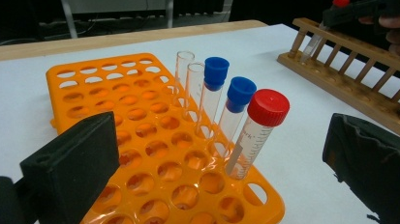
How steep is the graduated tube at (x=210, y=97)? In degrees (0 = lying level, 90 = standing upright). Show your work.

Ends: lower (x=202, y=137); upper (x=217, y=57)
Axis, upper to lower (right, down, forward): (-0.10, 0.67, 0.74)
Up: (0.13, -0.74, -0.66)
Result: 84 degrees.

